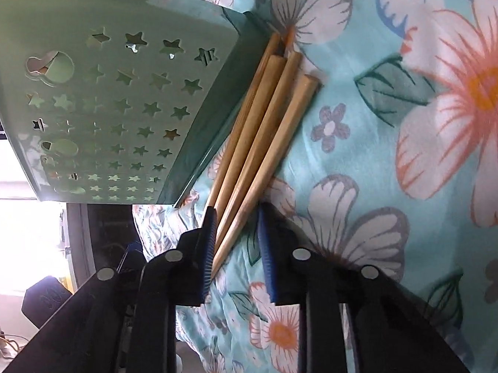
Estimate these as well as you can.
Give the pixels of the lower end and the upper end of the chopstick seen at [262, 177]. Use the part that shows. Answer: [209, 275] and [311, 75]
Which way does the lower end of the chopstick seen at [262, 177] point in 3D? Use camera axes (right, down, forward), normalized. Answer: [-0.36, 0.74, 0.57]
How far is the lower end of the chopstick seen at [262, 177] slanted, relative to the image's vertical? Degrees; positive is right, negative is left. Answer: -27
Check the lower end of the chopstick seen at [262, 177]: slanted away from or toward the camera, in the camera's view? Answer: away
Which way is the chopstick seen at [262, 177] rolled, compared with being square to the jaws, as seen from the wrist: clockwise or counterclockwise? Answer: clockwise
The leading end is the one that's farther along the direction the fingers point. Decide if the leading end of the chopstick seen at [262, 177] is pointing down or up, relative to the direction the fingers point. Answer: down
